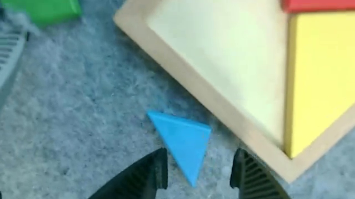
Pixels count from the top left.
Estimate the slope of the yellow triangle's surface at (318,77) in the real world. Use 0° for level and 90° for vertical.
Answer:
1°
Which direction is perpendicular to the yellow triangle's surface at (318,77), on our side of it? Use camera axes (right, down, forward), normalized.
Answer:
(-0.10, 0.14, -0.98)
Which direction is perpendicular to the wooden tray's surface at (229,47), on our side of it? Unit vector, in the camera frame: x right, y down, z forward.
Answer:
(-0.08, 0.14, -0.99)
